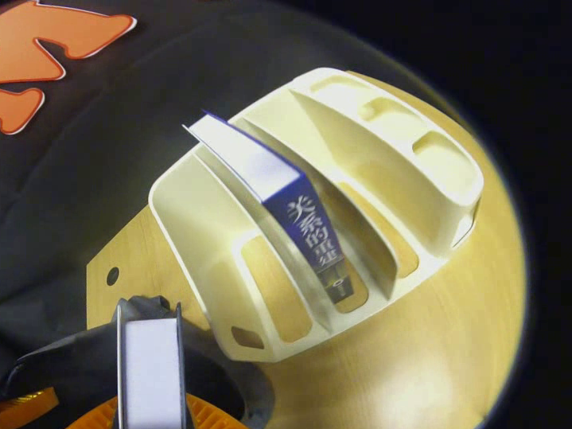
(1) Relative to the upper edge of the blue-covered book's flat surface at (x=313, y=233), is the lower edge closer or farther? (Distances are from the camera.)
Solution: Farther.
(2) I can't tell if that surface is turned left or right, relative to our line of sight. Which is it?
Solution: Right.
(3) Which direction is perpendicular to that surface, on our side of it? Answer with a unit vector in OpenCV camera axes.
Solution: [0.45, 0.60, -0.66]
